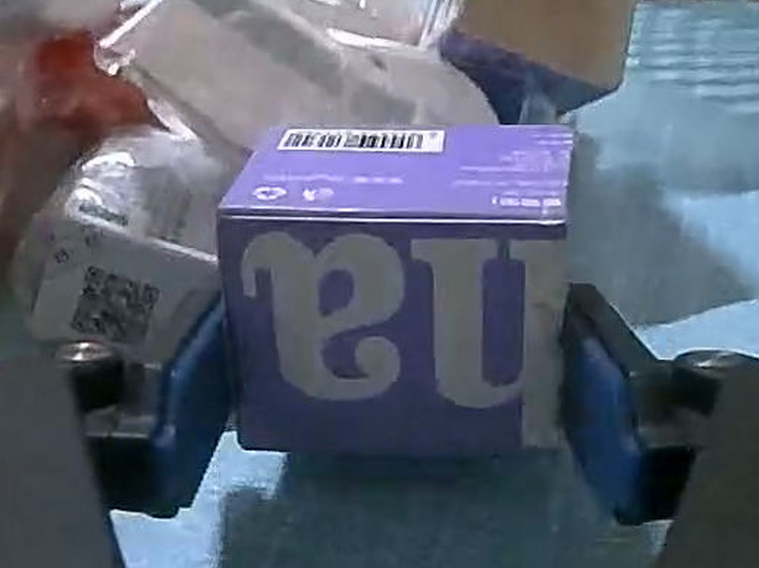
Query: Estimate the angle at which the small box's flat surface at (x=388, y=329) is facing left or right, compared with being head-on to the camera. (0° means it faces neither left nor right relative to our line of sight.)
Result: left by 7°
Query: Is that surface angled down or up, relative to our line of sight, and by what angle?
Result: down by 20°
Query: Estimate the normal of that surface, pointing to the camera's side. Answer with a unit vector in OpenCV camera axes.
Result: [-0.13, 0.30, -0.95]
